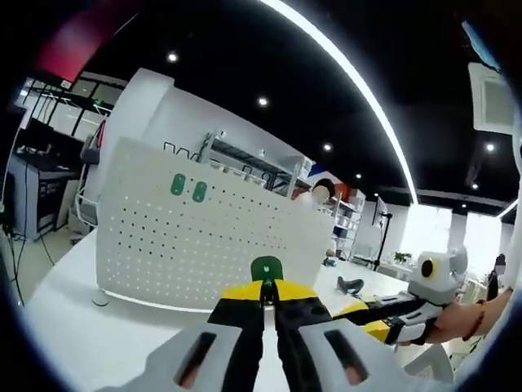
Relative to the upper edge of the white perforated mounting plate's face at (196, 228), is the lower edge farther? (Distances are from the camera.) Yep
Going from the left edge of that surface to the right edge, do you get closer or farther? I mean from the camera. Farther
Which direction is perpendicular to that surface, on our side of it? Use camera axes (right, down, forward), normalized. [0.50, 0.09, -0.86]
